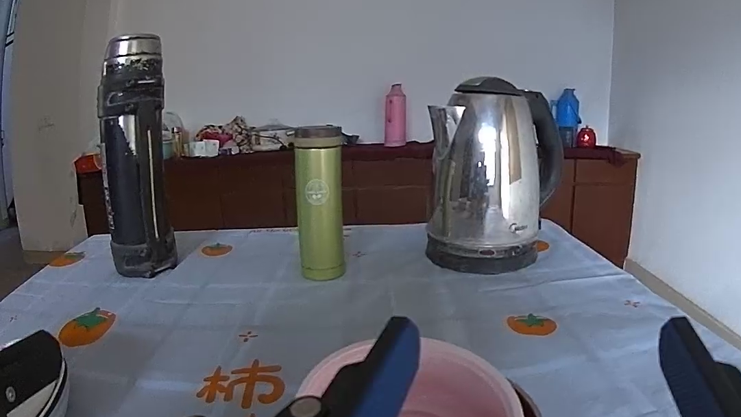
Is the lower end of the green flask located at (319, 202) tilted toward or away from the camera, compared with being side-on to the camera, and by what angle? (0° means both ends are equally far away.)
Away from the camera by 12 degrees.
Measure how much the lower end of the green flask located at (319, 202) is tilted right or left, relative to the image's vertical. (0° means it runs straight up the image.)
Right by 3 degrees.
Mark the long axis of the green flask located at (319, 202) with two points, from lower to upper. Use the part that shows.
(325, 280) and (317, 125)
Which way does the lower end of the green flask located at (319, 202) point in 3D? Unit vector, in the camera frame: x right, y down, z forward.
x=0.03, y=0.98, z=0.21
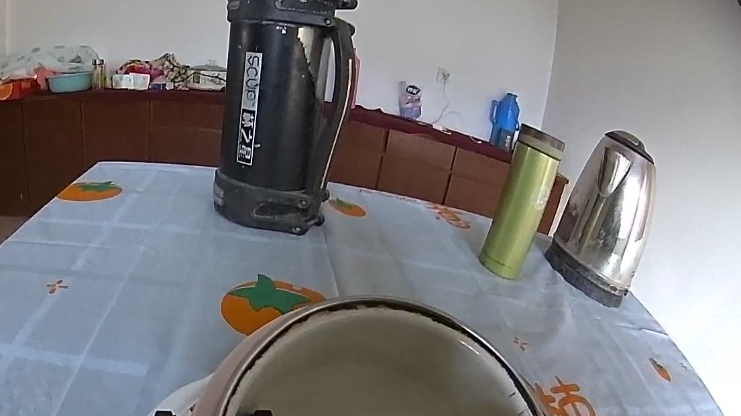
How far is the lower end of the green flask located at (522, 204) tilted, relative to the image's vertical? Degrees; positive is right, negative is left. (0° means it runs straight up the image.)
-17
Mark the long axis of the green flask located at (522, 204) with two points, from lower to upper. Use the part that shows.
(496, 275) and (542, 131)
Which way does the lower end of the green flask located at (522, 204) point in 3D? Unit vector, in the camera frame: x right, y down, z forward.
x=-0.25, y=0.93, z=0.27
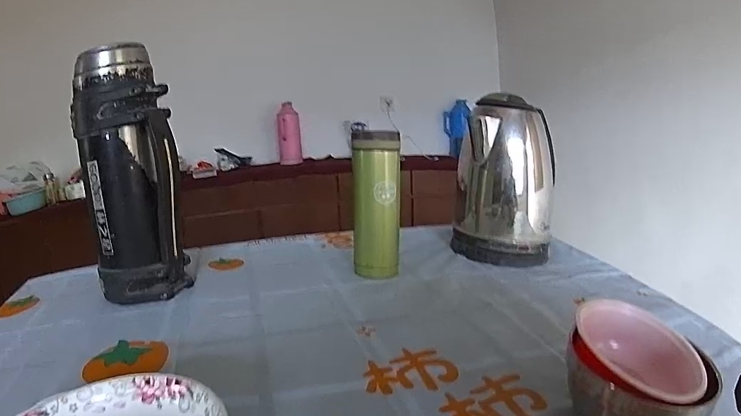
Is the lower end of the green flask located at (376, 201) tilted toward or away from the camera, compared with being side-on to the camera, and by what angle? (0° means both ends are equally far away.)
Away from the camera by 9 degrees.
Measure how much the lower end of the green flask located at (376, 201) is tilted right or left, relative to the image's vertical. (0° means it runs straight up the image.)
0 degrees.
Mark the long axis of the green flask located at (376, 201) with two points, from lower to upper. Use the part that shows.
(376, 279) and (375, 124)
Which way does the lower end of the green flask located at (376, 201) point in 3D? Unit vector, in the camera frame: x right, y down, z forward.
x=0.00, y=0.99, z=0.16
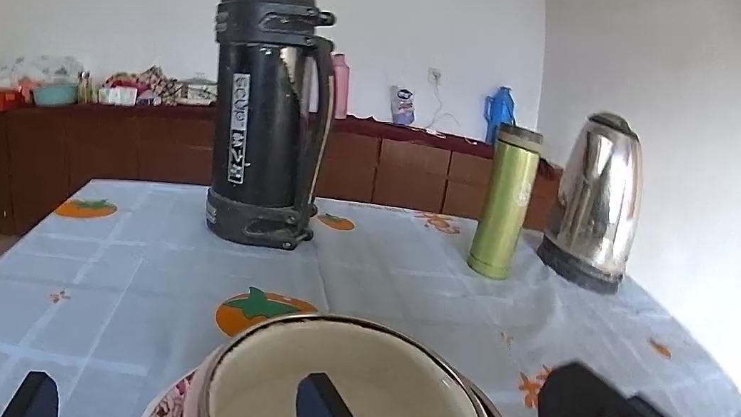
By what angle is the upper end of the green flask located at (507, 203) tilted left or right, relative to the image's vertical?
Right by 14 degrees.
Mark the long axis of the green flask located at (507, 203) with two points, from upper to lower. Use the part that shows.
(522, 128) and (486, 277)
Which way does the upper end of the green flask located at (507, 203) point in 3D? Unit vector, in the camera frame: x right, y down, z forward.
x=0.21, y=-0.95, z=-0.23
